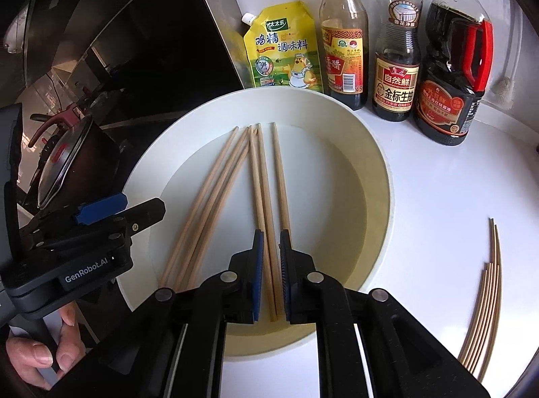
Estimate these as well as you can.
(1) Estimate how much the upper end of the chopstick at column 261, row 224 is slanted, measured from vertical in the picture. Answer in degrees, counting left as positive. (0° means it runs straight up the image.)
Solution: 7
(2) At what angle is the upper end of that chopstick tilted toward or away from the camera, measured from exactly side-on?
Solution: 29 deg away
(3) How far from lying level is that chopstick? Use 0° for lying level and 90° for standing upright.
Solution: 2 deg
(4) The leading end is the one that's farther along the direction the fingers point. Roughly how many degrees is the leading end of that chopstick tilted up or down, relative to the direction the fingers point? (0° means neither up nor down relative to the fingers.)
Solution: 43 deg up
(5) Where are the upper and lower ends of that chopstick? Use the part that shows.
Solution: column 250, row 126 and column 275, row 321
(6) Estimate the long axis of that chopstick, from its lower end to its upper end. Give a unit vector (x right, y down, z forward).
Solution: x=-0.13, y=-0.86, z=0.49
